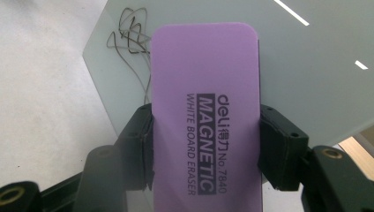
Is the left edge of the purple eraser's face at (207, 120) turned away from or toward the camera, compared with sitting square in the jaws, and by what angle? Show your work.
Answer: Normal (right, down, forward): (-0.08, 0.01, -1.00)
Line between the fingertips: (1.00, 0.01, 0.01)
Result: away by 5°
